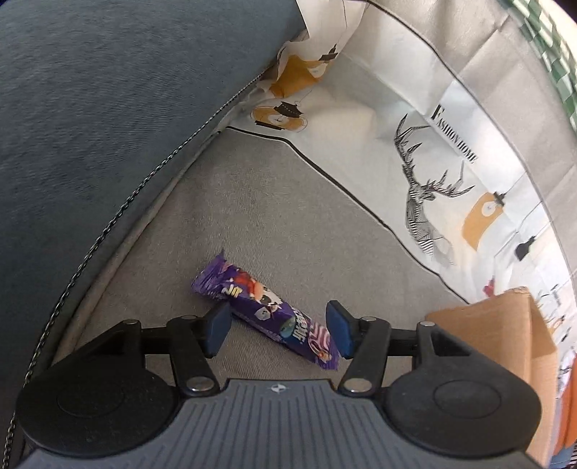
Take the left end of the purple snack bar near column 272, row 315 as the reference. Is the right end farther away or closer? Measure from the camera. Farther away
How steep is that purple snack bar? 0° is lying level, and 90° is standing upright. 6 degrees
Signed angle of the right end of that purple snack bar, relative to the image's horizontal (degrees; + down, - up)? 36
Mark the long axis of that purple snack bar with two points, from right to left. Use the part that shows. column 340, row 362 and column 206, row 264
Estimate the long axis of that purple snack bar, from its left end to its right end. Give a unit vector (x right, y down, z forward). x=0.72, y=0.64, z=0.24
